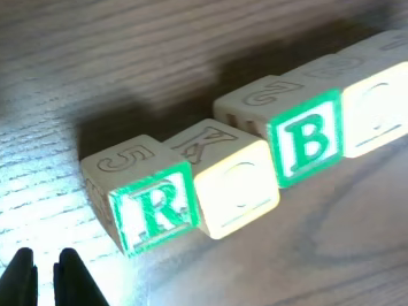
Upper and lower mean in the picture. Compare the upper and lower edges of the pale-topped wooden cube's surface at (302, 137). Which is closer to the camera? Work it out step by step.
Normal (right, down, forward): x=0.58, y=0.31, z=-0.76
Result: the upper edge

